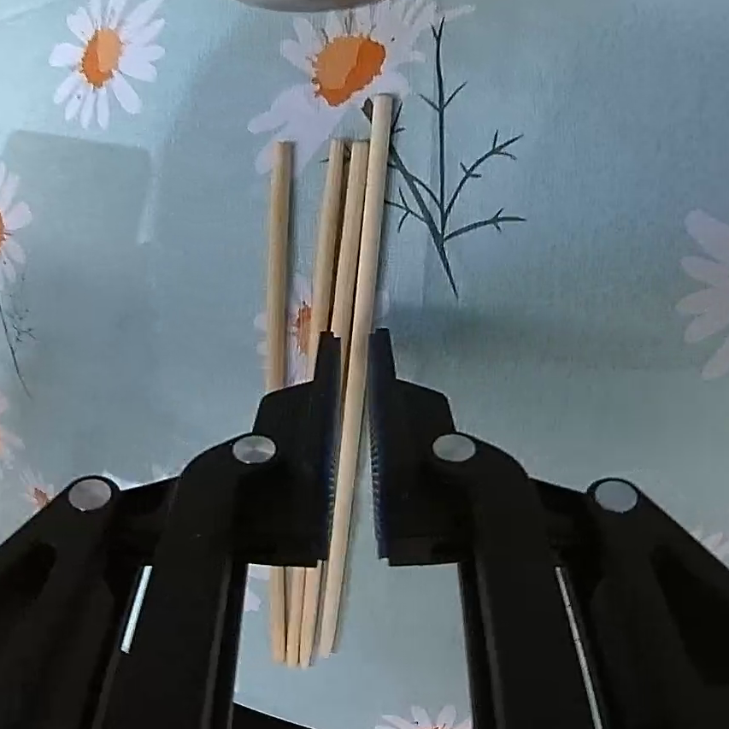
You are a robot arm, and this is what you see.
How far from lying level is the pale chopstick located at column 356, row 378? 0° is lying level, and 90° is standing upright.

0°

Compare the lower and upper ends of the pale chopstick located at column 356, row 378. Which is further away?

lower

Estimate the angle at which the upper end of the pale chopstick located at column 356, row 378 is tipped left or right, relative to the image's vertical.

right by 6°

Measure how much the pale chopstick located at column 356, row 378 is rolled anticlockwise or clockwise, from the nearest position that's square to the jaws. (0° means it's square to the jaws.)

clockwise by 5°

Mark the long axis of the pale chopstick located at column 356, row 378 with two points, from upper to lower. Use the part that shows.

column 383, row 94 and column 326, row 655

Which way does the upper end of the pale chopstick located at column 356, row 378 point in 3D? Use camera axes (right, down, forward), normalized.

[0.10, -0.95, -0.29]

